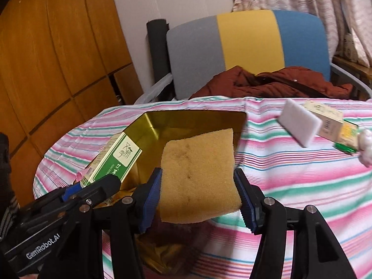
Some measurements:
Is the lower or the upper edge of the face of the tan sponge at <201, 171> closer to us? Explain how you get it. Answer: Normal (right, down, forward): x=-0.24, y=-0.60, z=-0.76
Result: Lower.
